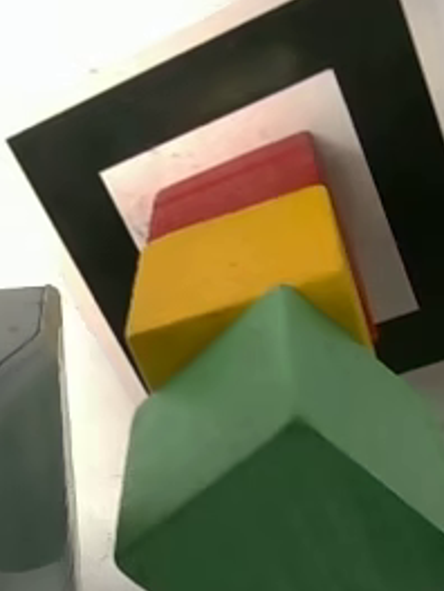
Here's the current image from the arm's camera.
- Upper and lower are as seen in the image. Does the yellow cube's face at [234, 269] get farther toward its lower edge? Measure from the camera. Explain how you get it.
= Normal (right, down, forward): [-0.32, -0.83, -0.46]
Result: No.
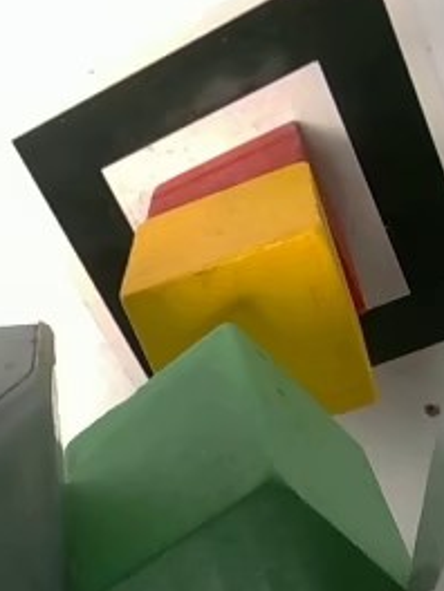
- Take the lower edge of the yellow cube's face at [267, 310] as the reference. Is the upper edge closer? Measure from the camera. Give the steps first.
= Normal (right, down, forward): [-0.02, 0.43, -0.90]
Result: Yes.
